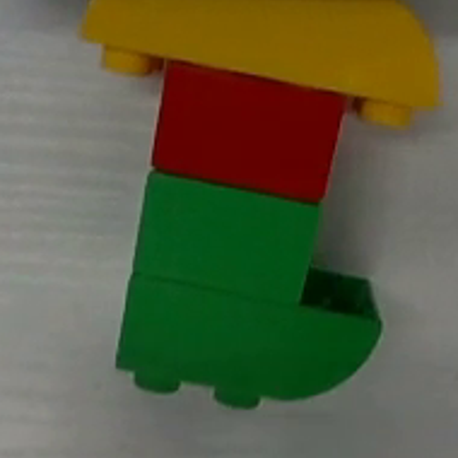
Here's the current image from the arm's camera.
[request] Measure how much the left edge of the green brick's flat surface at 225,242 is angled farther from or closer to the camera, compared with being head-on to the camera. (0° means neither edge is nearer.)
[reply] 4° farther
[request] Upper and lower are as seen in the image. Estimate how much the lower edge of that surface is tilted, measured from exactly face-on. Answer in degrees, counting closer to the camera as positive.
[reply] -12
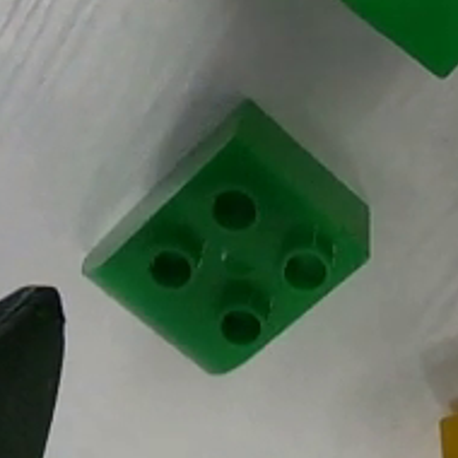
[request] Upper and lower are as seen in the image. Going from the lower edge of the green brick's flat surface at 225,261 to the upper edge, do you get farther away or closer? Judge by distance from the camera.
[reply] Closer
